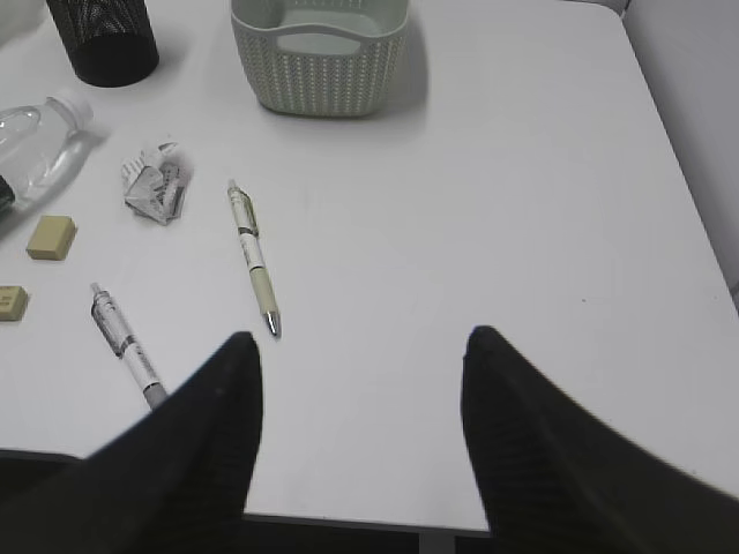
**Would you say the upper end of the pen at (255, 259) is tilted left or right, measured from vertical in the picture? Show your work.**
Ends: upper (234, 179); lower (276, 338)
Result: Left

